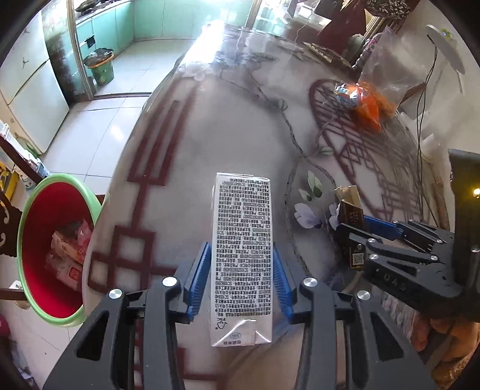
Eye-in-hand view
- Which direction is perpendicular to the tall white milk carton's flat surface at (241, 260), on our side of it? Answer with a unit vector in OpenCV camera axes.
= (0.11, -0.37, -0.92)
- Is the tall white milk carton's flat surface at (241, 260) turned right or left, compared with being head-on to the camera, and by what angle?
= Right by 7°
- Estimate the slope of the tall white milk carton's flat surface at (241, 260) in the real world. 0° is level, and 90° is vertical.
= 6°
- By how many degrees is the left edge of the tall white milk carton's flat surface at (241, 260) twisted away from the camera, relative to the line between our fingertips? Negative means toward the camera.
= -6
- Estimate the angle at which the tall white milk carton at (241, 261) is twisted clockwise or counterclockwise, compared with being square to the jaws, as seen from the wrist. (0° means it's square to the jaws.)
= 0°
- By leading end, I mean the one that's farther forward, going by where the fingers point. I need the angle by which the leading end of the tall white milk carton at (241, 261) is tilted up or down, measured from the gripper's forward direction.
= Up by 55°
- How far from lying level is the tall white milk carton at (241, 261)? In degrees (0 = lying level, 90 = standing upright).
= 1°
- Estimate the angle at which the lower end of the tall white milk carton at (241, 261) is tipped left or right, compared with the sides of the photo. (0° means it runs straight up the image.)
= 0°
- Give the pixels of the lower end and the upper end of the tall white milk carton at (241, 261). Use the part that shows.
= (241, 348) and (241, 172)
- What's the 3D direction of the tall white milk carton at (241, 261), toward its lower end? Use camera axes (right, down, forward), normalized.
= (0.00, 0.93, -0.37)
